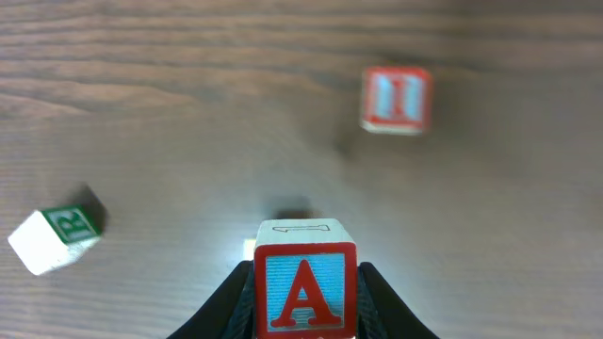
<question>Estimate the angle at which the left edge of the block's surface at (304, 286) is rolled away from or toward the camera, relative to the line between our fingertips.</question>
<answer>6 degrees toward.</answer>
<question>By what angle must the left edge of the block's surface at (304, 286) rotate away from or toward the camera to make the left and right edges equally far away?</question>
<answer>Turn it 6 degrees away from the camera.</answer>
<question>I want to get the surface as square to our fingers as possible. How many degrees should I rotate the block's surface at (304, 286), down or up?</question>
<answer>Turn it 30 degrees down.</answer>
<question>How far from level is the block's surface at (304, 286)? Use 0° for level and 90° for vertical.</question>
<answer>16 degrees.</answer>
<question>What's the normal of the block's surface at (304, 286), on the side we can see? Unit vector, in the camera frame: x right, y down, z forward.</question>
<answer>(0.09, -0.07, -0.99)</answer>
